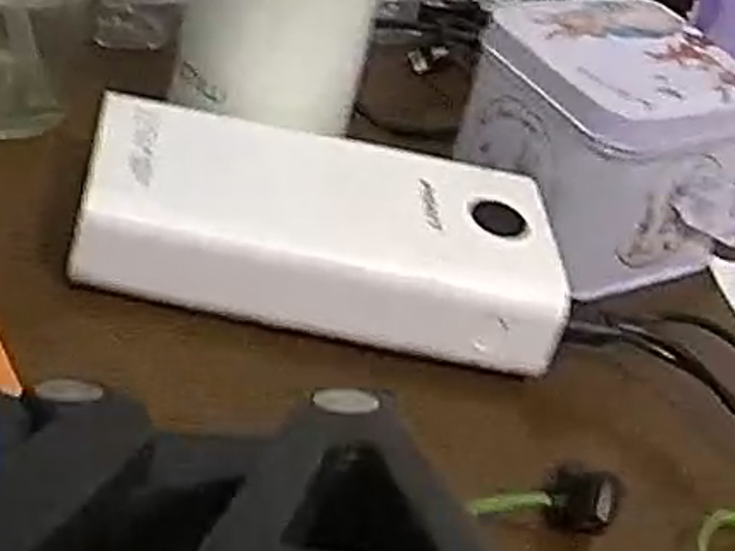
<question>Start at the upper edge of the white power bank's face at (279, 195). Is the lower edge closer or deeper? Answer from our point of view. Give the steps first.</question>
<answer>Normal (right, down, forward): (0.31, -0.75, -0.58)
Result: Closer</answer>
